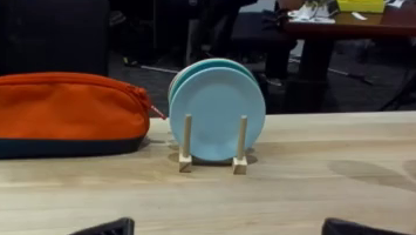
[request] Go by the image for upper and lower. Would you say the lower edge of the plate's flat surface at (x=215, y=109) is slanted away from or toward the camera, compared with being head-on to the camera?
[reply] Away
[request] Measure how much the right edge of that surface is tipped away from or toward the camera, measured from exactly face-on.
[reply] Away by 5 degrees
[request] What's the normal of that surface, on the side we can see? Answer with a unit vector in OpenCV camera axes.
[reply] (0.07, 0.28, -0.96)
